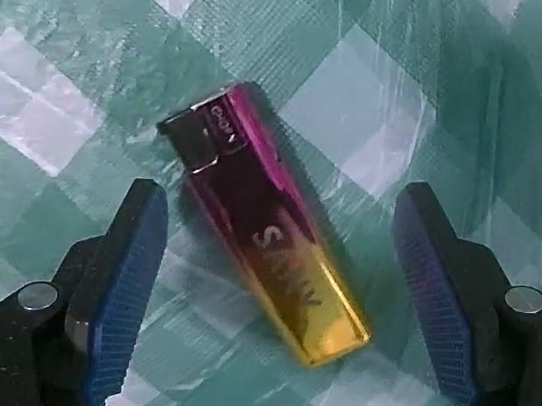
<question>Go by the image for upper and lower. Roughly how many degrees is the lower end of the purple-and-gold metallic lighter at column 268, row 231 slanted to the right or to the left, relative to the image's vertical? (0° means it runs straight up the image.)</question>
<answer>28 degrees right</answer>
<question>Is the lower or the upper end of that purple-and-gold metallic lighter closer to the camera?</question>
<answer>upper</answer>
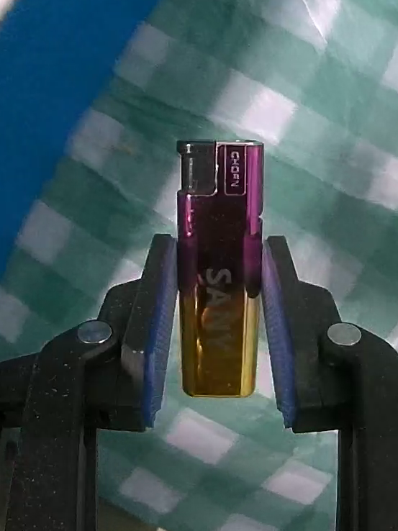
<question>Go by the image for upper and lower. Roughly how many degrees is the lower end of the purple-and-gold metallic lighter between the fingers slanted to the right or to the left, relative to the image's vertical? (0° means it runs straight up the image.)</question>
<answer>0 degrees</answer>
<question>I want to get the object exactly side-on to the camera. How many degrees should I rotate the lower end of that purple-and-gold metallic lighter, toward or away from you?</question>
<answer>turn it 17 degrees toward me</answer>
